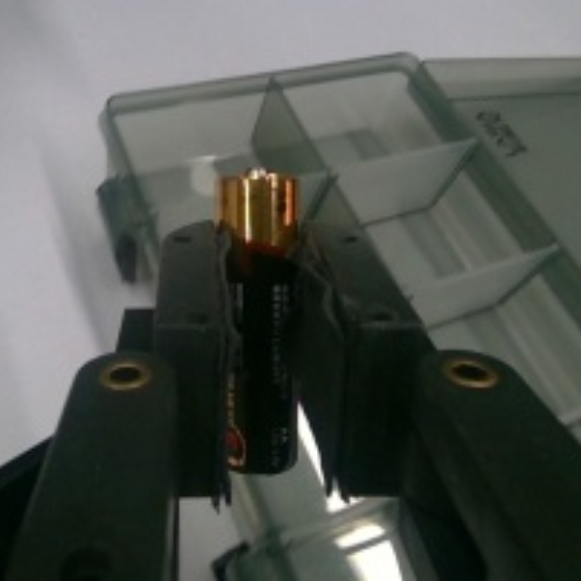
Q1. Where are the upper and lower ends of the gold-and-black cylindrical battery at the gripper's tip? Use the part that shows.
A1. column 257, row 171 and column 268, row 472

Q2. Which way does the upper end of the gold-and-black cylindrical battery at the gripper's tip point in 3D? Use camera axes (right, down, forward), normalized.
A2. [-0.03, -1.00, -0.06]

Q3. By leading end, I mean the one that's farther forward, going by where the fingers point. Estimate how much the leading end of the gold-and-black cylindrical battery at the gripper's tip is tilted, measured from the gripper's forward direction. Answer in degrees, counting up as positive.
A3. 70

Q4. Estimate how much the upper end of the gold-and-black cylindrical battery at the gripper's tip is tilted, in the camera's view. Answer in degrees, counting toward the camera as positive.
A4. 6

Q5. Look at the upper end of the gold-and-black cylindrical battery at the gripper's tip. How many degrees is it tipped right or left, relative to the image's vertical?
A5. 2° left

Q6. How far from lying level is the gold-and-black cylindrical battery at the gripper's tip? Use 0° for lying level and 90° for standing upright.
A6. 31°

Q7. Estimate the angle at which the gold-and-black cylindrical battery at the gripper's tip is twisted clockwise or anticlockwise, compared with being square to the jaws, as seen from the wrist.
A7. 2° anticlockwise

